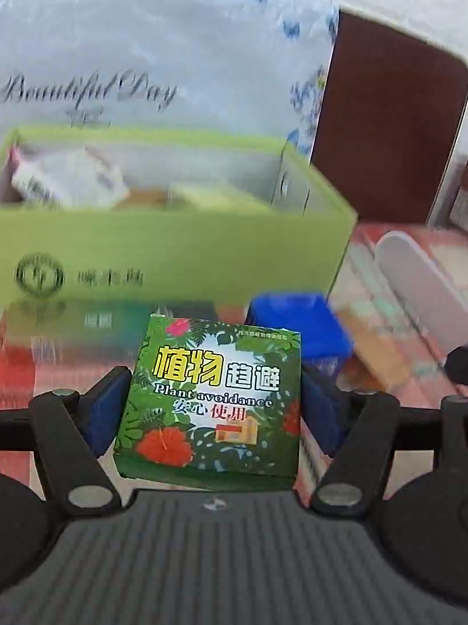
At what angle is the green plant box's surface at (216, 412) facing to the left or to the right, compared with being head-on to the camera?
4 degrees right
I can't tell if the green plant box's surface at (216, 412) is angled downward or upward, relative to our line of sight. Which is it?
up
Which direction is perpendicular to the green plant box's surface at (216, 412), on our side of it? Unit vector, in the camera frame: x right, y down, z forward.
x=0.09, y=-0.60, z=-0.79
